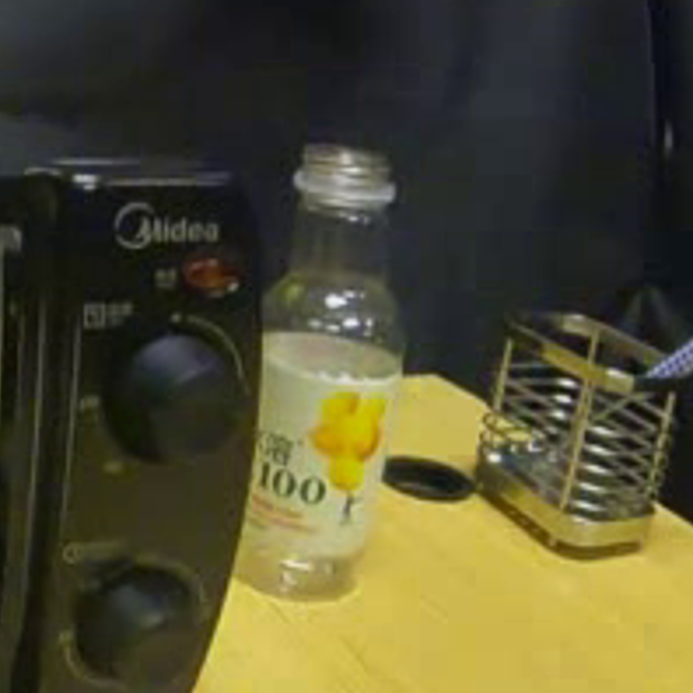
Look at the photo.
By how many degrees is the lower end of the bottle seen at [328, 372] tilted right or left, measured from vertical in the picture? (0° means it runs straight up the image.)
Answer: Left by 4 degrees.
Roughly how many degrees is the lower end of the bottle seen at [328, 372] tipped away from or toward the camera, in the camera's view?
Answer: Away from the camera by 7 degrees.
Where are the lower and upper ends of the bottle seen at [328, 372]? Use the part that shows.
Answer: [298, 601] and [332, 142]
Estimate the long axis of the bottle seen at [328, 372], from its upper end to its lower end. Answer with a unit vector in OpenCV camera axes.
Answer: (-0.09, 0.99, 0.10)
